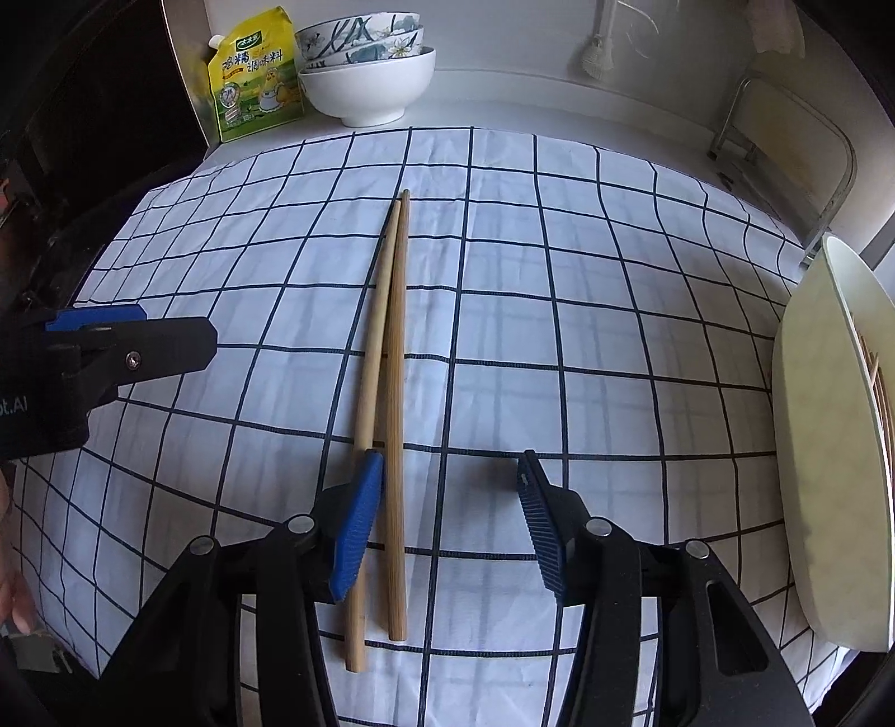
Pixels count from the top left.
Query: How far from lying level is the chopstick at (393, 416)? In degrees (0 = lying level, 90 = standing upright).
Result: 0°
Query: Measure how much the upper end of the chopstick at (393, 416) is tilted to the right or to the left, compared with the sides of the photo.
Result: 1° right
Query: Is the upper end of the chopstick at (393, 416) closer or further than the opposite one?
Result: further
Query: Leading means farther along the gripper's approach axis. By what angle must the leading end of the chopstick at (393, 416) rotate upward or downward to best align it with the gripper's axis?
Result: turn it 49° down
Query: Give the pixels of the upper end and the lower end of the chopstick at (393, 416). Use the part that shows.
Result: (405, 189) and (399, 641)
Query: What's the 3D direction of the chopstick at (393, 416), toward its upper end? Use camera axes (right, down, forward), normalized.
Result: [-0.05, -0.87, 0.49]
